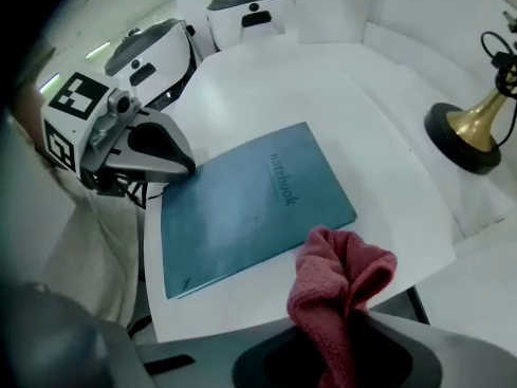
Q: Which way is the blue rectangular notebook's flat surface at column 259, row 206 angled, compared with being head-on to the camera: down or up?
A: Up
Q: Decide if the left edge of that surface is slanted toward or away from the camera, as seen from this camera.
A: Away
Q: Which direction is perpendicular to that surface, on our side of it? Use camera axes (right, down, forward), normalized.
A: x=-0.39, y=-0.49, z=-0.78
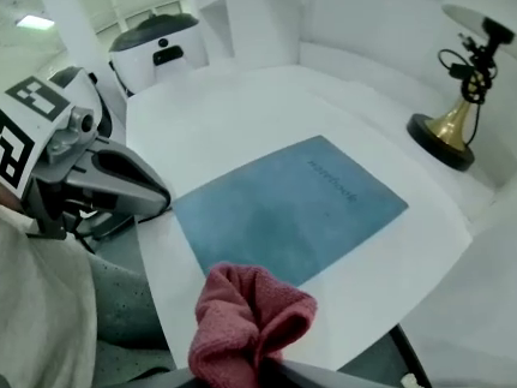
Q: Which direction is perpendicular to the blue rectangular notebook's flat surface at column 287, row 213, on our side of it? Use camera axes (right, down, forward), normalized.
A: x=-0.08, y=-0.70, z=-0.71
